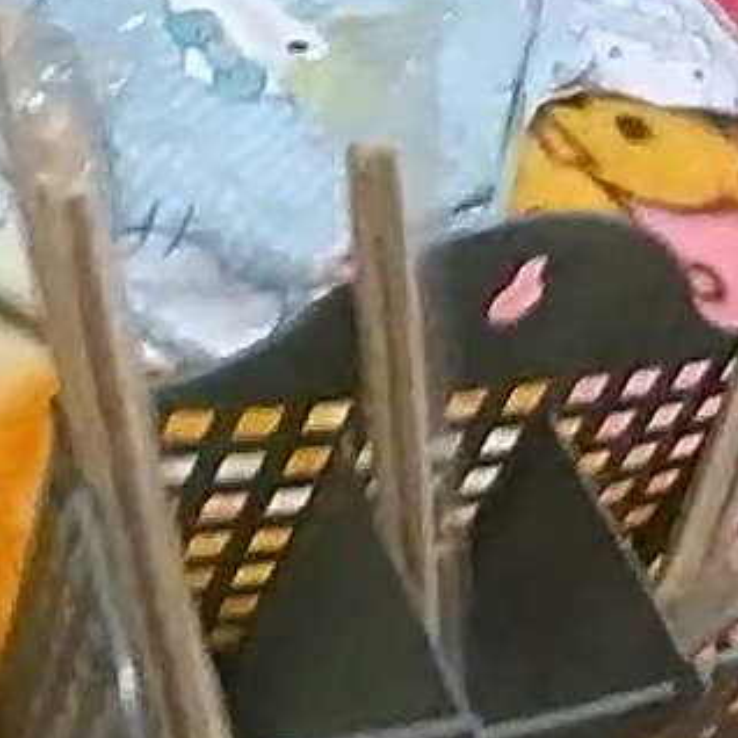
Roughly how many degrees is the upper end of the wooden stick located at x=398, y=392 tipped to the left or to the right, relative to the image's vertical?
7 deg left

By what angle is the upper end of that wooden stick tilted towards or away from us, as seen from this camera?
35 deg towards

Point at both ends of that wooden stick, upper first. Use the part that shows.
x=368, y=143 and x=427, y=638

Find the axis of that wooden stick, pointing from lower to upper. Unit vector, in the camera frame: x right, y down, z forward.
[-0.11, -0.83, -0.55]

